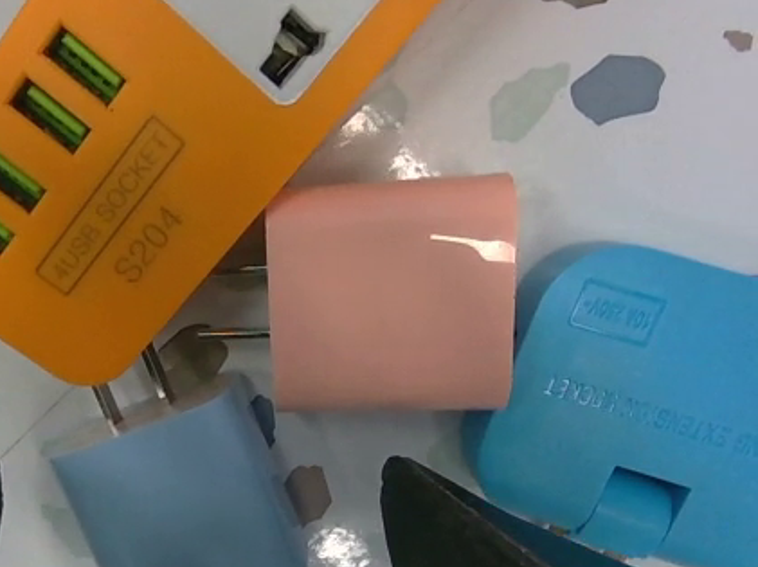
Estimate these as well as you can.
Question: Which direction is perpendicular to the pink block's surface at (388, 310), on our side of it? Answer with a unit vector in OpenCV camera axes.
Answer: [0.11, 0.11, -0.99]

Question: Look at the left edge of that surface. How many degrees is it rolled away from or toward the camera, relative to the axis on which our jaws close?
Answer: 8 degrees away from the camera.

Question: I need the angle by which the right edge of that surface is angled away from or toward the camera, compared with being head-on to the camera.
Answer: 7 degrees away from the camera.

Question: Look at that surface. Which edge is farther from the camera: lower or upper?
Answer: The lower edge.

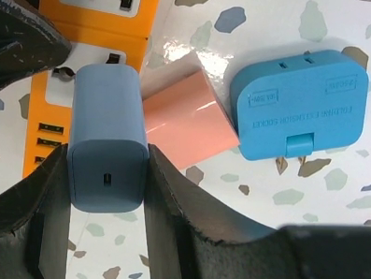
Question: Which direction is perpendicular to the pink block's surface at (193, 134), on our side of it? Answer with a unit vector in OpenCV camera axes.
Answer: [0.13, 0.57, -0.81]

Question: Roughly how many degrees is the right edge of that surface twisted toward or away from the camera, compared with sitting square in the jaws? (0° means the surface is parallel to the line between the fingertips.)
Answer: 2 degrees toward the camera.

